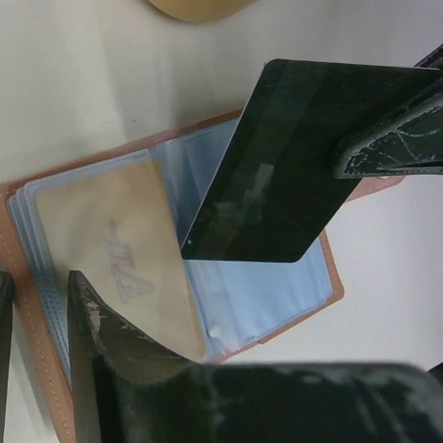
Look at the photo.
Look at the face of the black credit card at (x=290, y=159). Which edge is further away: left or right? right
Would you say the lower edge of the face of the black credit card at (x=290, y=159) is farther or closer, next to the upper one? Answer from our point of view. farther
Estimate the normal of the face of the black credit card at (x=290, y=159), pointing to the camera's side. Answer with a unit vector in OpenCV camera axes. (0.27, 0.65, -0.71)
